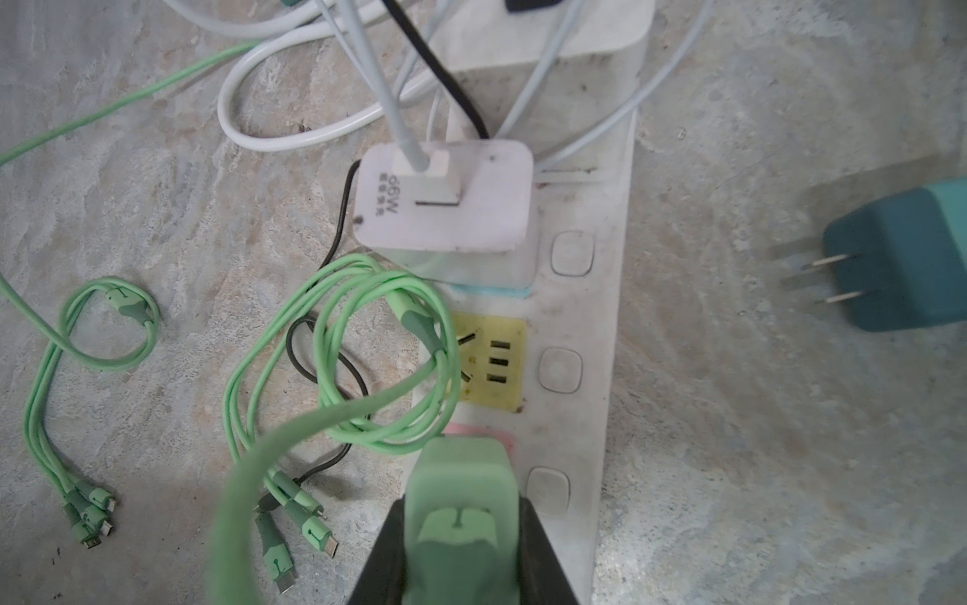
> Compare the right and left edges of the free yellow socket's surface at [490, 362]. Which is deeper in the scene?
The left edge.
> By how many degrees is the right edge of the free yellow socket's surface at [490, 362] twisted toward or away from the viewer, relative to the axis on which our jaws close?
Toward the viewer by 16 degrees.
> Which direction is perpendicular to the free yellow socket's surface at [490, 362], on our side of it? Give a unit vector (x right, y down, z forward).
x=-0.22, y=-0.15, z=-0.96
